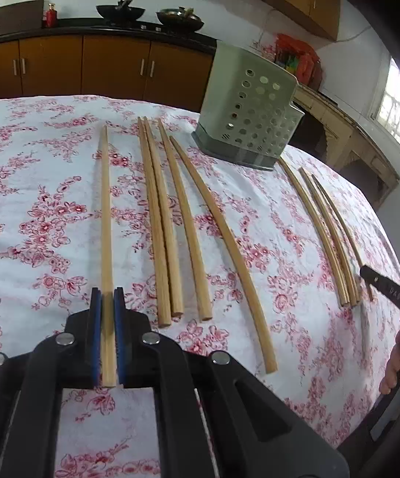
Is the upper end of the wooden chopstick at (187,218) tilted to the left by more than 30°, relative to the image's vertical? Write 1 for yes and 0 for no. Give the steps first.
Ends: upper (158,119); lower (205,320)
Result: 0
